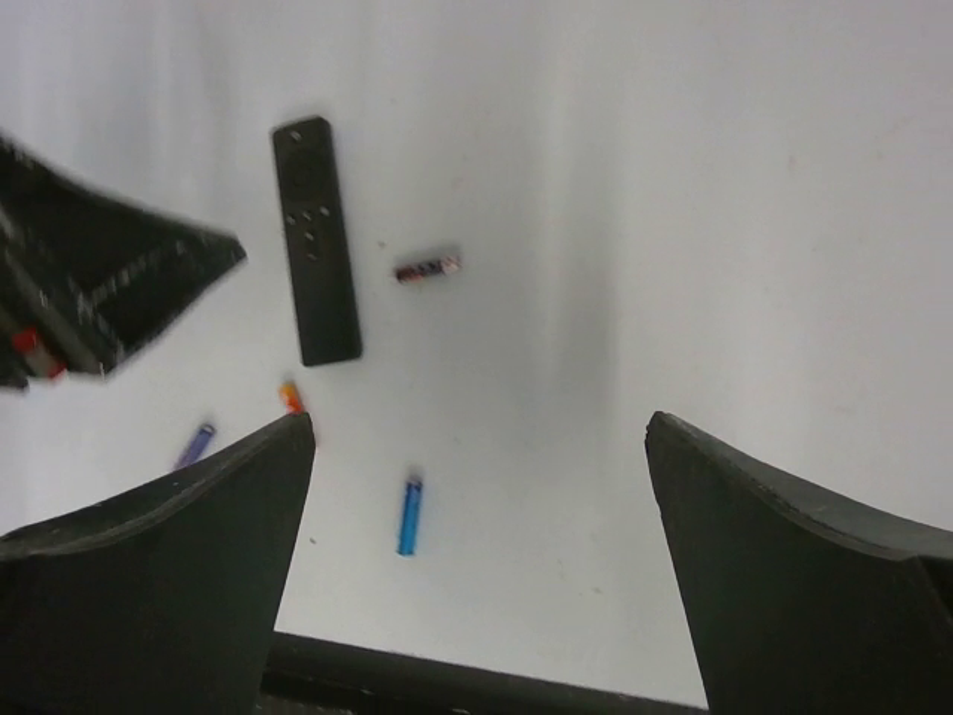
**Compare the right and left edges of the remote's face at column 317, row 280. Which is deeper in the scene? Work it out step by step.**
Normal (right, down, forward): (-0.27, 0.04, -0.96)
Result: Left.

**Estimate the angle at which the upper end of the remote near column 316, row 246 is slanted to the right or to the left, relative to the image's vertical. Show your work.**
Ends: upper column 297, row 118; lower column 333, row 363
Result: Left by 8°.

